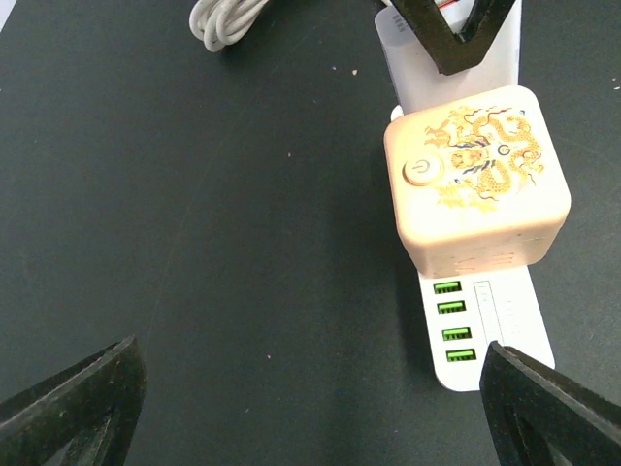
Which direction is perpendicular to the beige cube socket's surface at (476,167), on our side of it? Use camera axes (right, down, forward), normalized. (-0.38, -0.32, -0.87)
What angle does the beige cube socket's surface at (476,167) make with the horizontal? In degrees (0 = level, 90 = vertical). 4 degrees
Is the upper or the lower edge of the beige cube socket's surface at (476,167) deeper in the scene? The upper edge
